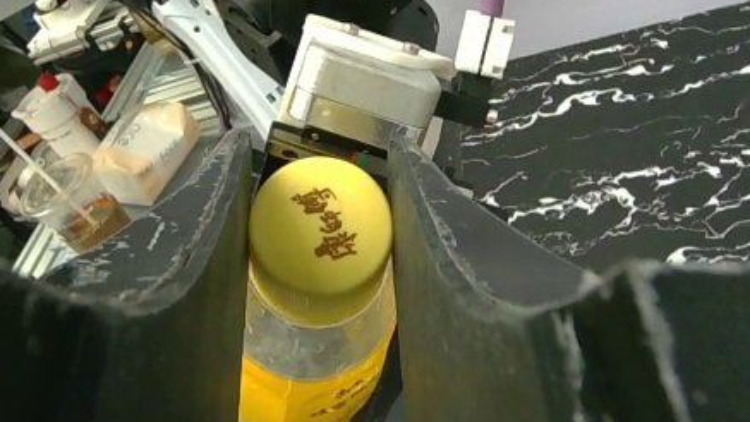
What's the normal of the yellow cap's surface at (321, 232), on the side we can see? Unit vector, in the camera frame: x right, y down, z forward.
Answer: (0.20, -0.31, -0.93)
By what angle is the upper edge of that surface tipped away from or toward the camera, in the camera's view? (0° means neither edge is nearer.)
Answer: away by 16°
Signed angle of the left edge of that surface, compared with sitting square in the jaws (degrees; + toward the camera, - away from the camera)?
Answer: 9
